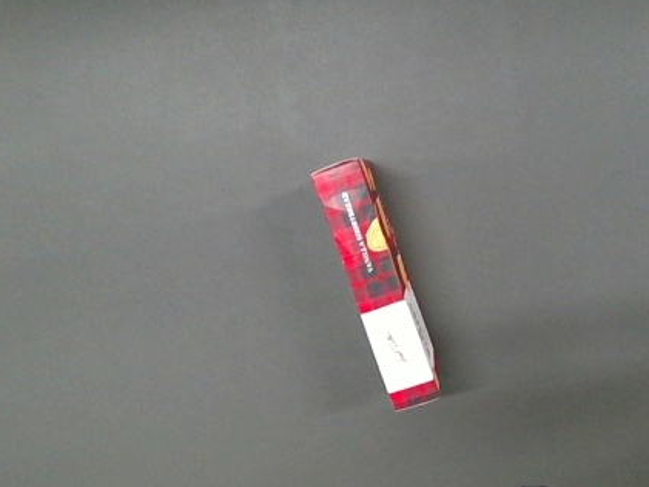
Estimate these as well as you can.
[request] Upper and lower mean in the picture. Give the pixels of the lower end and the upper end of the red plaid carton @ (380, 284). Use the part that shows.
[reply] (423, 403) and (336, 164)
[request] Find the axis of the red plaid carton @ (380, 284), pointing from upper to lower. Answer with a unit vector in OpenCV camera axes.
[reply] [0.35, 0.94, 0.04]
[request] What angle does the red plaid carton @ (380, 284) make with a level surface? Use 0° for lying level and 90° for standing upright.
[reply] 1°
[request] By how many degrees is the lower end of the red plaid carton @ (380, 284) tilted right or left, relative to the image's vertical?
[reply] right by 20°
